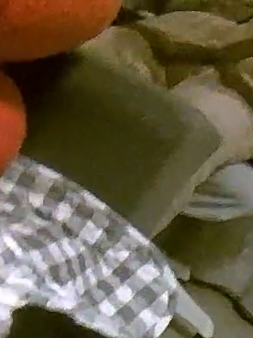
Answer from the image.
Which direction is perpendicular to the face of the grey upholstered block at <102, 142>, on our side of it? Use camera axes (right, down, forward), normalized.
[-0.07, 0.10, -0.99]
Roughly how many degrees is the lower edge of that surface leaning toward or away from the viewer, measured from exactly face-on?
away by 3°
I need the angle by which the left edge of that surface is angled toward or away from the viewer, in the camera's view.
away by 6°
